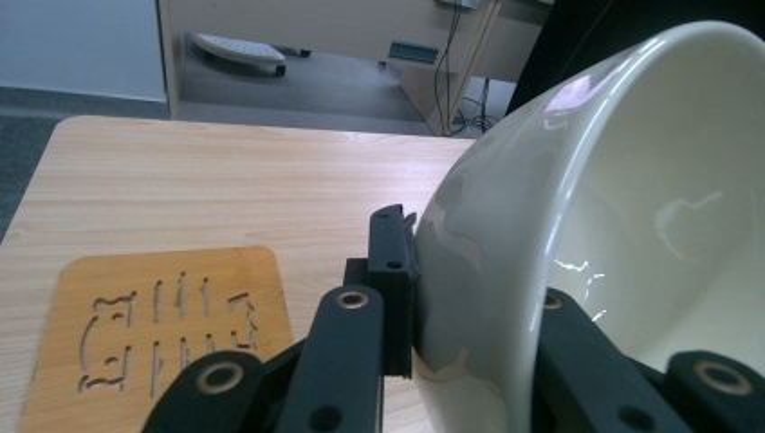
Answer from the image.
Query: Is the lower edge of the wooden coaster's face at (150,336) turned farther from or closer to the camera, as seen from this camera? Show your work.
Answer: Normal (right, down, forward): x=0.26, y=-0.73, z=-0.63
Result: closer to the camera
